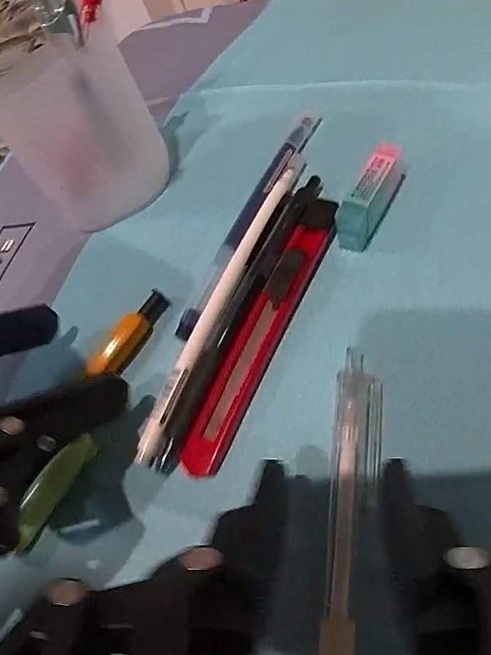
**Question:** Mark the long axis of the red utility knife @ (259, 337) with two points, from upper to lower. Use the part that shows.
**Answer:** (332, 201) and (191, 475)

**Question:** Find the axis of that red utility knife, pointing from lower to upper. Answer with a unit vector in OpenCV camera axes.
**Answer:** (0.45, -0.85, 0.29)

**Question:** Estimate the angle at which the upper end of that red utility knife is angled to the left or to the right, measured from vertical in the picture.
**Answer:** 27 deg right.

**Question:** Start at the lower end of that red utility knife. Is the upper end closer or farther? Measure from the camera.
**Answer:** Farther.

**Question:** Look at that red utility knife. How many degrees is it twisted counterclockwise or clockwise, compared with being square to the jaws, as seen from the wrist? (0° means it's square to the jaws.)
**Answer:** 27 deg CW.

